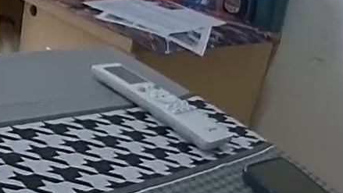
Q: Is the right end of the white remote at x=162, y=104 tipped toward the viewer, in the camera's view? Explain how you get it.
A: Ends: right x=229, y=148; left x=94, y=62
Axis, left to right (right, down, forward): x=0.73, y=0.42, z=-0.54
Result: yes
